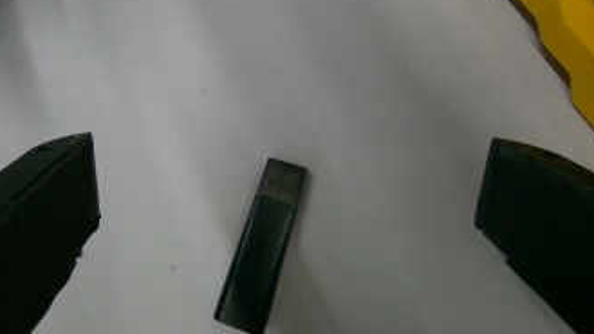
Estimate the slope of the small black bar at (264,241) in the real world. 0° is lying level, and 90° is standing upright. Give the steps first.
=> Ends: upper (290,163); lower (235,327)
Axis, lower to upper (right, down, forward): [0.31, -0.92, 0.22]
Up: [0.03, -0.21, -0.98]
Result: 1°
